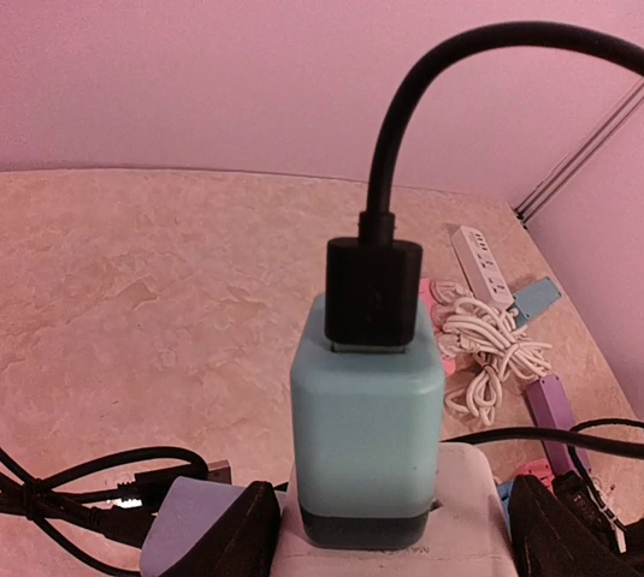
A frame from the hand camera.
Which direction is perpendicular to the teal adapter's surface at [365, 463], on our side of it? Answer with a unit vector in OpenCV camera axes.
x=-0.11, y=0.28, z=-0.95

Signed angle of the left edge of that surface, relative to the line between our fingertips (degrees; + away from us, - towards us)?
-2

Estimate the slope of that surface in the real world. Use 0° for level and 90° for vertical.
60°

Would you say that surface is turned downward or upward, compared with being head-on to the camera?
Downward

